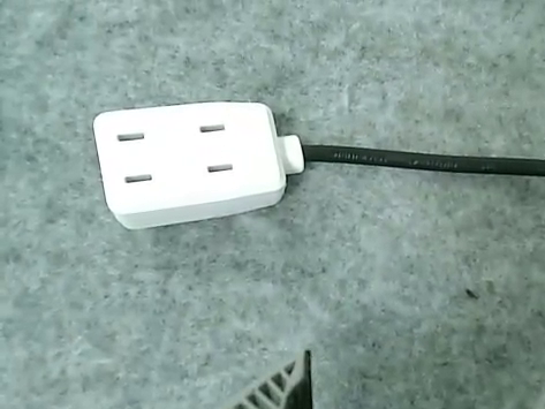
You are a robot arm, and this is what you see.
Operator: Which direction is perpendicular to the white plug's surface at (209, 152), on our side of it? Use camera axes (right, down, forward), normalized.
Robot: x=0.06, y=-0.24, z=-0.97
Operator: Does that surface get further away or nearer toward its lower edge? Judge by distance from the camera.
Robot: nearer
